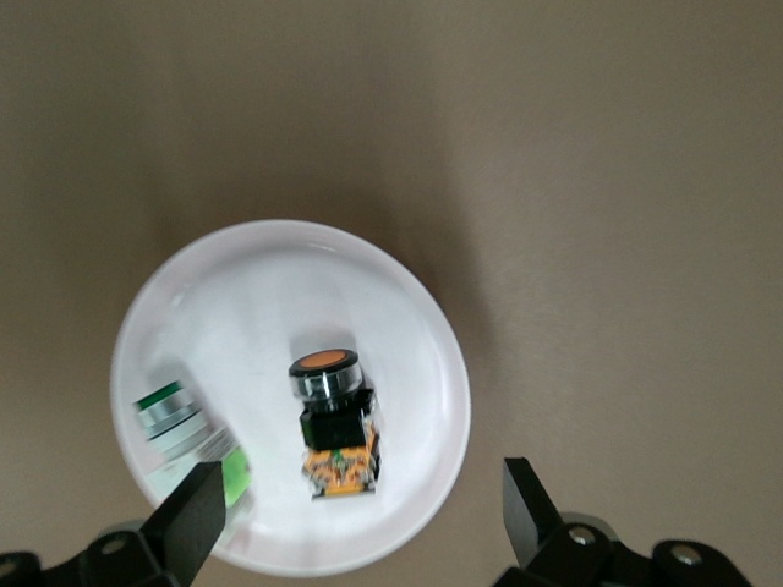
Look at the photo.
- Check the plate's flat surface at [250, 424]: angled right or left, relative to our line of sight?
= Left.
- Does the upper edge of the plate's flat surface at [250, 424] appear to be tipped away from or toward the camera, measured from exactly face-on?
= Toward the camera.
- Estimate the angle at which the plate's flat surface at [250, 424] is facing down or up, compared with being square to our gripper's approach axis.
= Down by 1 degree.
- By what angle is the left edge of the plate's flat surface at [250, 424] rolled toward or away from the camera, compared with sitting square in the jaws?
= Away from the camera by 5 degrees.
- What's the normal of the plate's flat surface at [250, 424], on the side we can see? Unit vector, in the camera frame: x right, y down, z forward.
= (-0.09, 0.13, -0.99)
